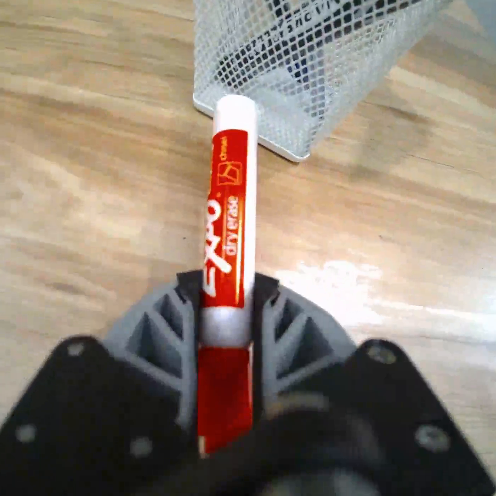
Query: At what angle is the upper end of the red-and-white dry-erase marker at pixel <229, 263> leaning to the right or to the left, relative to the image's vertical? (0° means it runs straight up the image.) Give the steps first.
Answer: Ends: upper <236, 95>; lower <221, 453>
Result: 2° right.
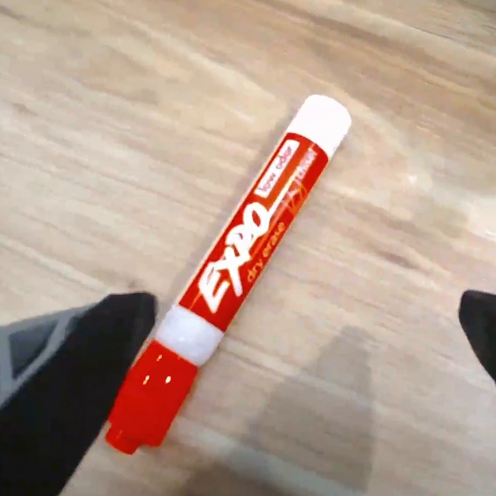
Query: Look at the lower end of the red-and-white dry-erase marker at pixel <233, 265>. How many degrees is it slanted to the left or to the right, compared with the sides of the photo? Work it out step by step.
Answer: Ends: lower <117, 449>; upper <336, 102>
Result: 32° left.
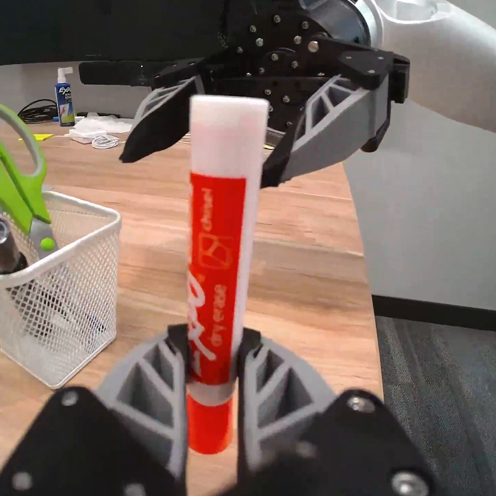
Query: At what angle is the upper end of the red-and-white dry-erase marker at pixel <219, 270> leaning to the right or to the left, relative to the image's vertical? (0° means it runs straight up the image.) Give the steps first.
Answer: Ends: upper <231, 96>; lower <207, 453>
Result: 4° right.
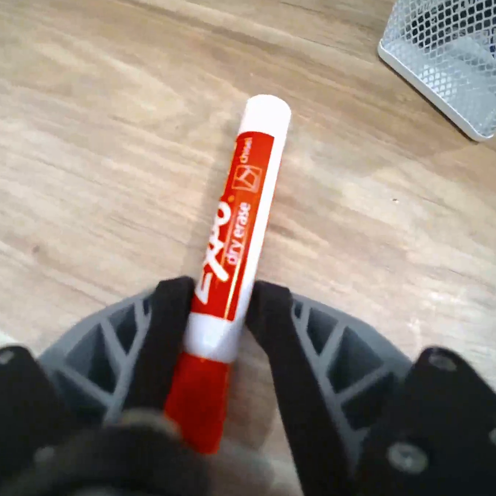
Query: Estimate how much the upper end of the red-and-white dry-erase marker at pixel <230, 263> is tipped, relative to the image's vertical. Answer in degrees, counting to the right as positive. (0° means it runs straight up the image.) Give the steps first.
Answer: Ends: upper <271, 95>; lower <185, 449>
Result: 14
